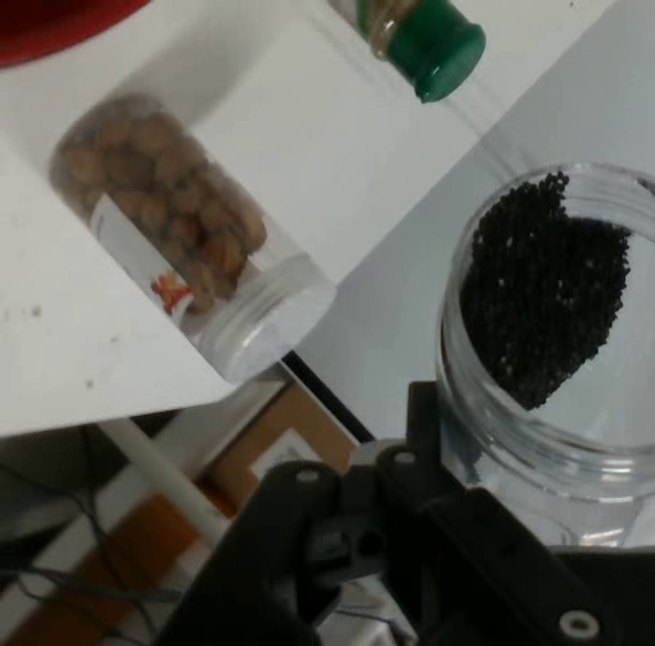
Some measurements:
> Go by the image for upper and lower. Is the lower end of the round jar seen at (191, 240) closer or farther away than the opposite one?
Closer.
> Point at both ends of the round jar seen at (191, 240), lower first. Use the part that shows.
(289, 349) and (81, 119)
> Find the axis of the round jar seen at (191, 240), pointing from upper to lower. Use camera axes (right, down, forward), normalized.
(0.65, 0.72, -0.23)
